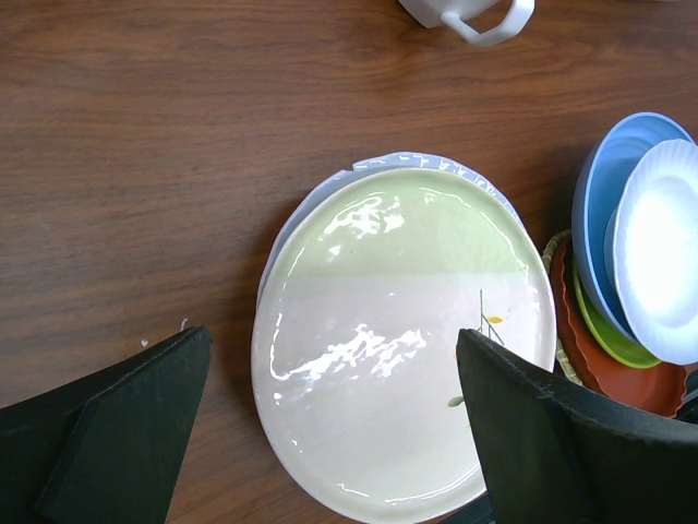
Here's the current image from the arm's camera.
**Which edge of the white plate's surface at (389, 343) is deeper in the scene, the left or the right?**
The right edge.

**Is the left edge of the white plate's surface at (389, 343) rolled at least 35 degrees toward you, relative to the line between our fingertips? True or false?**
False.

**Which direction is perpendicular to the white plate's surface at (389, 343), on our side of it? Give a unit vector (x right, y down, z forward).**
[0.42, -0.03, -0.90]

